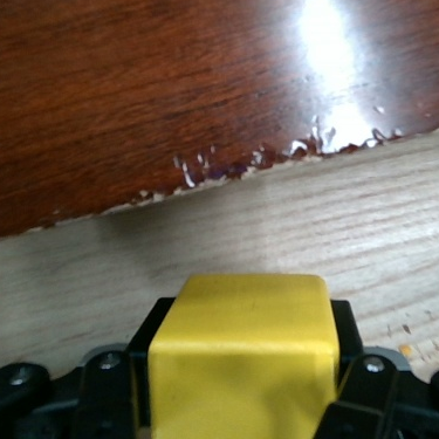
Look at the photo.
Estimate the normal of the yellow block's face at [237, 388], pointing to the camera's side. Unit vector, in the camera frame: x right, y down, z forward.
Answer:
x=-0.11, y=0.23, z=-0.97
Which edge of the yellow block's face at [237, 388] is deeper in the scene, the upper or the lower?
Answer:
lower
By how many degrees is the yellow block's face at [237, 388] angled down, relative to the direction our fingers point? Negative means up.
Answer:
-1
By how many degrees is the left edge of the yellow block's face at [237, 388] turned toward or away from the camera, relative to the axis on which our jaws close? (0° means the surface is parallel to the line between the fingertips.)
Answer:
toward by 1°
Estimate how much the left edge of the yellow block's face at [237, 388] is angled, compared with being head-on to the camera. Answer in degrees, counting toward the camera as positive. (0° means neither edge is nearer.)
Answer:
-4
